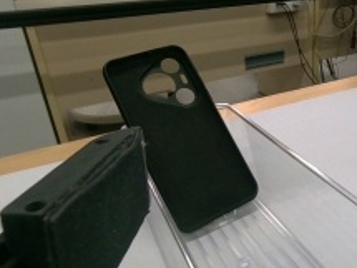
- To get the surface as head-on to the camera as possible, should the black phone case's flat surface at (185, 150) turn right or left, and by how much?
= turn it left by 8 deg
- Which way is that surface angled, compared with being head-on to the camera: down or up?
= up
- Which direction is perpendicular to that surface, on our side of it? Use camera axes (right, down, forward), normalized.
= (0.11, -0.38, -0.92)
